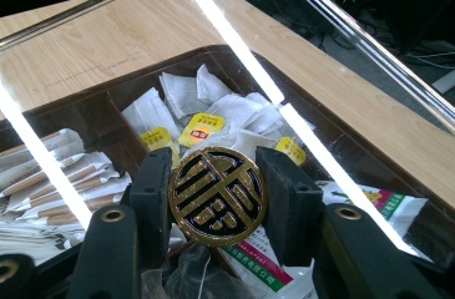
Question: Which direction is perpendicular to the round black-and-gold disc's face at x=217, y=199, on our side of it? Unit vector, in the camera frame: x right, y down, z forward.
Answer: (0.10, -0.40, -0.91)

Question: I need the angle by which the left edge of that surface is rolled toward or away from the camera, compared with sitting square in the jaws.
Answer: away by 2°

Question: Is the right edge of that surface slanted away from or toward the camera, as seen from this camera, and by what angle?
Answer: away by 4°

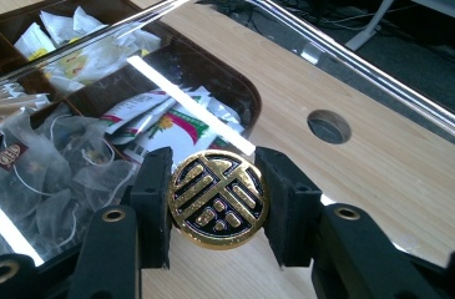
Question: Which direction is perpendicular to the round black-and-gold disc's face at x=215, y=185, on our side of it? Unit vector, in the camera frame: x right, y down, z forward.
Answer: (0.11, -0.56, -0.82)

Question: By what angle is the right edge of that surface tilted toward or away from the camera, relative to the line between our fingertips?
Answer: 0°

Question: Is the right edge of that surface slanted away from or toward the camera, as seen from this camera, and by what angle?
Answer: away by 5°

